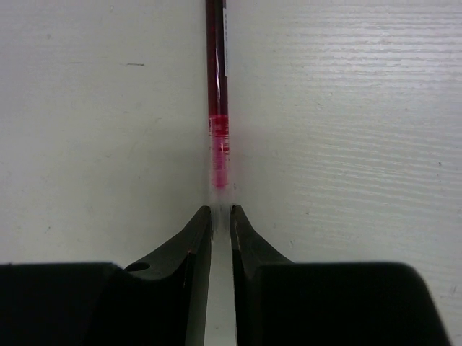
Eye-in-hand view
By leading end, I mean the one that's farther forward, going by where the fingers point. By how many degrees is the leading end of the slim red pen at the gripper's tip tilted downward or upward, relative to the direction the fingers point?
52 degrees up
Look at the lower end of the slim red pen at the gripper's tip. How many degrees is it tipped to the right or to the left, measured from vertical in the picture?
1 degree right
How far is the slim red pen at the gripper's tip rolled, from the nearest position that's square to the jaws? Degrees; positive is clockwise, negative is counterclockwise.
0
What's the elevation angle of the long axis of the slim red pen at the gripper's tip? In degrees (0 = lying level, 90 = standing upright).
1 degree
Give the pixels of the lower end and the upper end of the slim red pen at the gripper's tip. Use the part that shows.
221,232 and 215,0
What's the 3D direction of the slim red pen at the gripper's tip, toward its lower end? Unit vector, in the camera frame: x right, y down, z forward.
[0.02, 0.98, 0.21]
